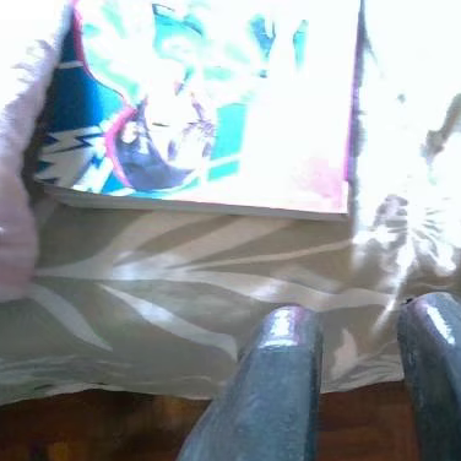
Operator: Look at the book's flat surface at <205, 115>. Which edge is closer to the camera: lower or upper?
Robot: the lower edge
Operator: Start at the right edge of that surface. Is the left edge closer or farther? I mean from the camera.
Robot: farther
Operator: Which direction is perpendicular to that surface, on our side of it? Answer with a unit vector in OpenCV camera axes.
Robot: x=-0.14, y=-0.21, z=-0.97
